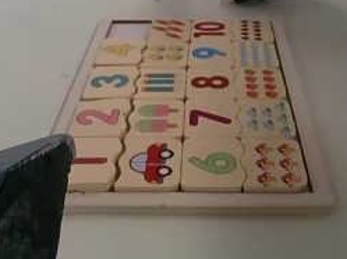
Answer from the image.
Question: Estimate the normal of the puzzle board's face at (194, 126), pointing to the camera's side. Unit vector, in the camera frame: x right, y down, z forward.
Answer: [-0.02, -0.82, -0.57]

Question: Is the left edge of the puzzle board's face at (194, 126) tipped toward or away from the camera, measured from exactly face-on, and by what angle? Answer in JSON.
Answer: {"direction": "none", "degrees": 0}

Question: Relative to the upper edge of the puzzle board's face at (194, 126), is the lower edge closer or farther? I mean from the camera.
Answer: Closer

